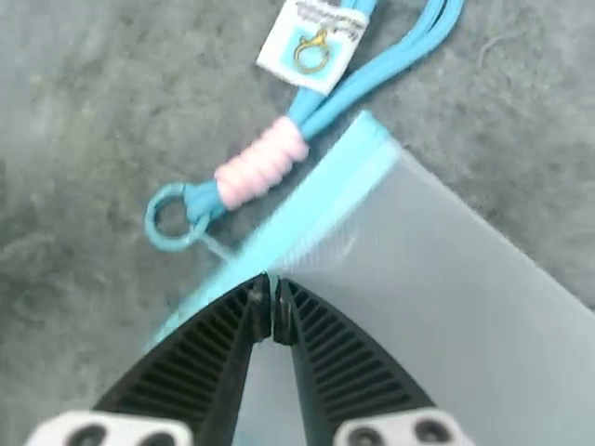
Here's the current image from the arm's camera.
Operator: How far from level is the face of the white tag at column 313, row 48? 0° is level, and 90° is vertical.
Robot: 7 deg
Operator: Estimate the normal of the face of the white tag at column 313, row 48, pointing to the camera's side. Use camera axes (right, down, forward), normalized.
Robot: [0.02, -0.01, -1.00]
